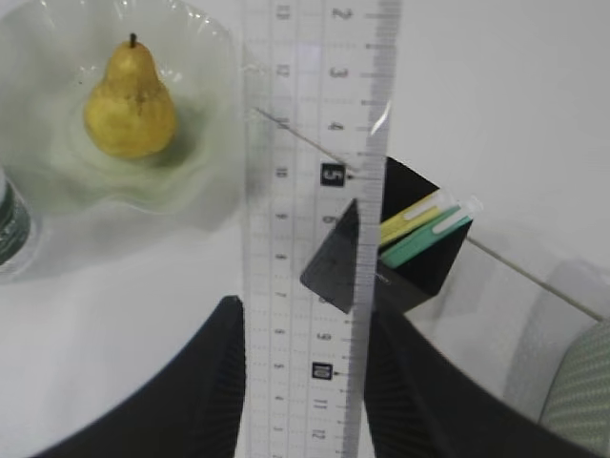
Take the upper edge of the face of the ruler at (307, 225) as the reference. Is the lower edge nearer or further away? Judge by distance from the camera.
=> Further away.
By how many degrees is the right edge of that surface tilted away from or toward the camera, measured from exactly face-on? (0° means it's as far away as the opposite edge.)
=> 5 degrees toward.
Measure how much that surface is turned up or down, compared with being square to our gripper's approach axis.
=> 2 degrees up.
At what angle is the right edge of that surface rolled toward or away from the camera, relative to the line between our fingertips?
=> 7 degrees toward.
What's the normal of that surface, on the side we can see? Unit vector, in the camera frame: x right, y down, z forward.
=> x=-0.09, y=0.41, z=-0.91
